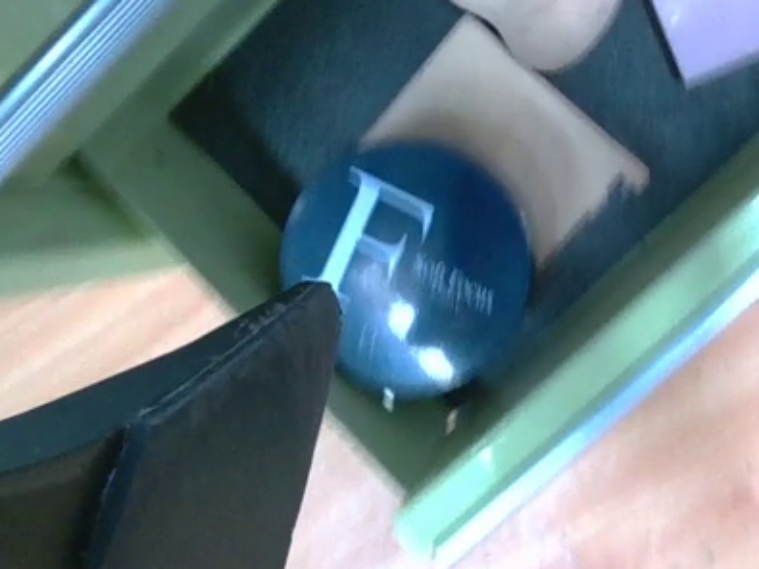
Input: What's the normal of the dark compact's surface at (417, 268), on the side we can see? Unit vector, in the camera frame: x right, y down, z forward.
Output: x=-0.22, y=0.16, z=-0.96
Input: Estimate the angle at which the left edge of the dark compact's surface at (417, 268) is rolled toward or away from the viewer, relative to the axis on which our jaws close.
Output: 0°
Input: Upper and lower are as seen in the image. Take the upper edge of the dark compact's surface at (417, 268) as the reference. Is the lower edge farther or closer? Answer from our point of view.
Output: farther
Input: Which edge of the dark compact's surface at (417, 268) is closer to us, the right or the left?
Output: the right edge
